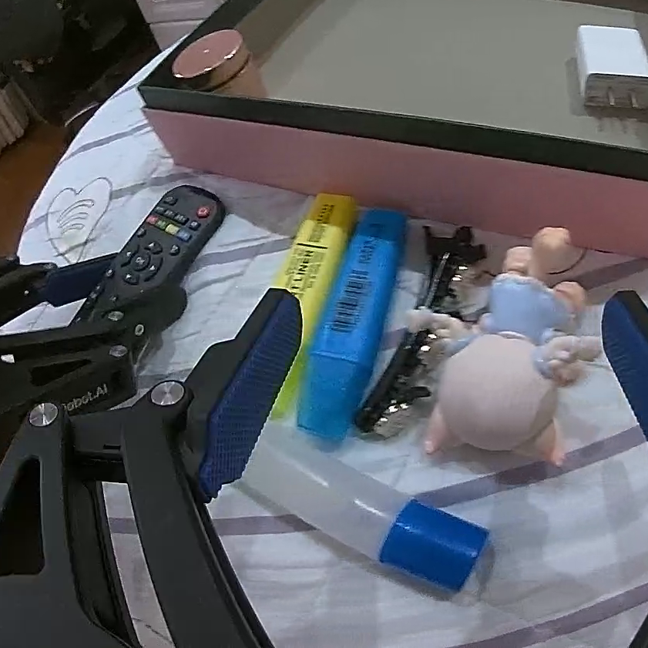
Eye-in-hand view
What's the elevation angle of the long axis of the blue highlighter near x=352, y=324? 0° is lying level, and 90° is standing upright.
2°.
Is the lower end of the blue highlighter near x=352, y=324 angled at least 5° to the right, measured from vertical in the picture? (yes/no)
No.
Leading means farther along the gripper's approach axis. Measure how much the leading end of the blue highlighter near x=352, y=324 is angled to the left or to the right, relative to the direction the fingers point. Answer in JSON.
{"direction": "right", "degrees": 12}
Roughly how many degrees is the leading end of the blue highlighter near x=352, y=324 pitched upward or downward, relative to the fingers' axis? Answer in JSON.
{"direction": "up", "degrees": 32}
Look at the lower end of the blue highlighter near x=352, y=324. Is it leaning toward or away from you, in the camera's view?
Toward.
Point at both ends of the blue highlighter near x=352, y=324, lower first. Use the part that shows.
x=318, y=438 and x=389, y=209
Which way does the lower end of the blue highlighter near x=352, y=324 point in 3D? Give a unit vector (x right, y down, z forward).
(-0.31, 0.88, -0.35)
